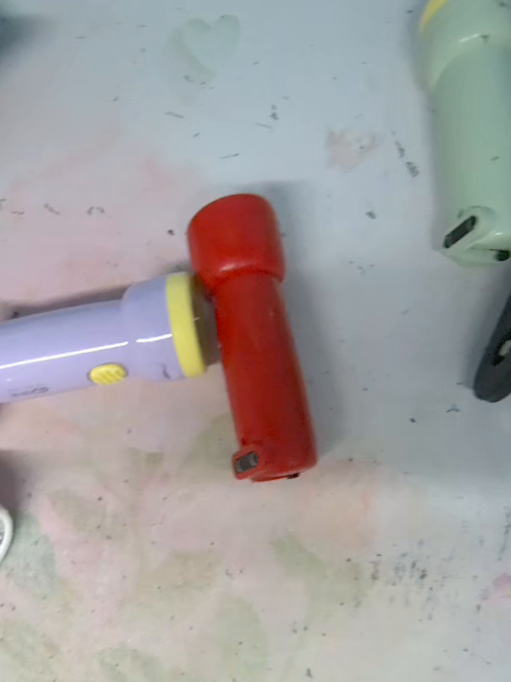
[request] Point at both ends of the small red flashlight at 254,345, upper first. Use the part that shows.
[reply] 221,198 and 285,478
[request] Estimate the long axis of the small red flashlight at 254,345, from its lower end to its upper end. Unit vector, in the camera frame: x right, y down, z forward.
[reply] (-0.24, -0.92, 0.30)
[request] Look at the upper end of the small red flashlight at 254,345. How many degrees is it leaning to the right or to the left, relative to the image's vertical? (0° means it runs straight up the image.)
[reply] 13° left
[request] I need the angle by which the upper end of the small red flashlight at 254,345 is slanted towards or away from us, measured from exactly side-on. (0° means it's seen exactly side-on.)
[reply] 18° away
